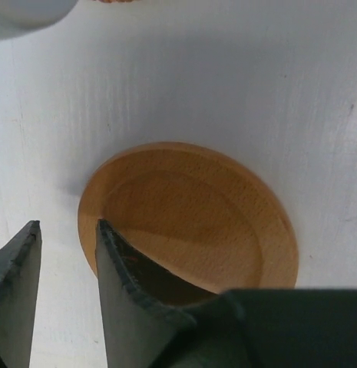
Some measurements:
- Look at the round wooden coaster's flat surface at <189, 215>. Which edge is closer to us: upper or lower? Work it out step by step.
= Normal (right, down, forward): (-0.31, 0.33, -0.89)
Result: upper
